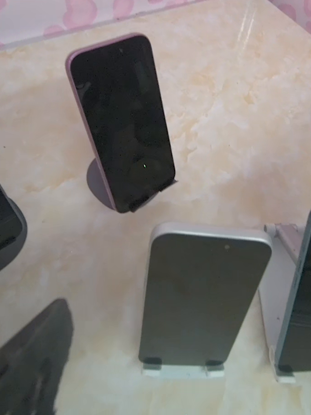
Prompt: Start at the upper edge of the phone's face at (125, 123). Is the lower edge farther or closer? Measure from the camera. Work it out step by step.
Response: Normal (right, down, forward): x=0.57, y=0.45, z=-0.69
Result: farther

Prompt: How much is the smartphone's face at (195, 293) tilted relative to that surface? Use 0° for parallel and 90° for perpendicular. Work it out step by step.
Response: Normal (right, down, forward): x=-0.09, y=0.71, z=-0.70
Other normal: x=0.57, y=0.45, z=-0.69
Result: 41°

